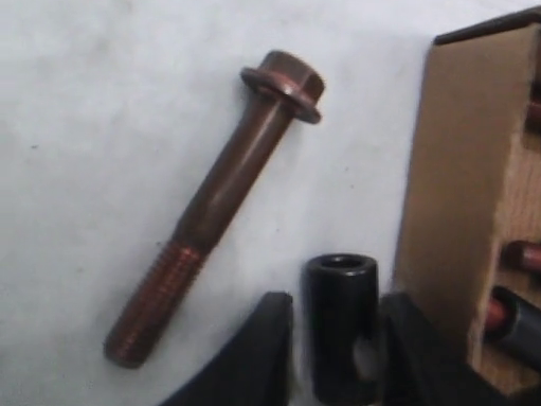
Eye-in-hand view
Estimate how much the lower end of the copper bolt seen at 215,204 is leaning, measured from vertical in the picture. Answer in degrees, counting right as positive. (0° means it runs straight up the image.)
-31
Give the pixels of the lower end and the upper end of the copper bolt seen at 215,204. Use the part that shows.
118,364 and 301,60
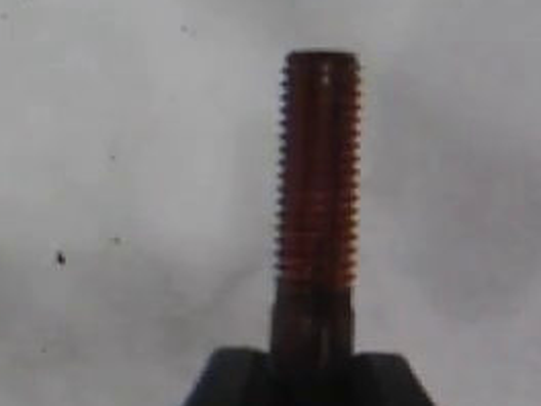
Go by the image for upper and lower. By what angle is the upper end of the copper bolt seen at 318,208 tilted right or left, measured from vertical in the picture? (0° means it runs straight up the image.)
Right by 3°.
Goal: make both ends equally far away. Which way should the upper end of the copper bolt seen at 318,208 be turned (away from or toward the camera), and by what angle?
Turn it toward the camera by 3°.
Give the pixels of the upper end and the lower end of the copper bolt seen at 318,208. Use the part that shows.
325,51 and 311,368
